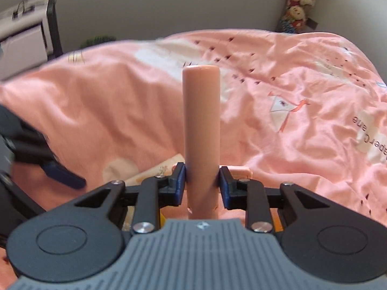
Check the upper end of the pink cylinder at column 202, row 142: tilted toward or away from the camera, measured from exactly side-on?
toward the camera
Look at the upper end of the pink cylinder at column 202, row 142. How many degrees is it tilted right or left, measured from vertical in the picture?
0 degrees
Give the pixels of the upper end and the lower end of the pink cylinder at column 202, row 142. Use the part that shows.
column 202, row 65 and column 202, row 219
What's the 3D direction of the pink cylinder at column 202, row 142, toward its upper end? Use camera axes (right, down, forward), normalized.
[-0.02, -0.95, -0.32]
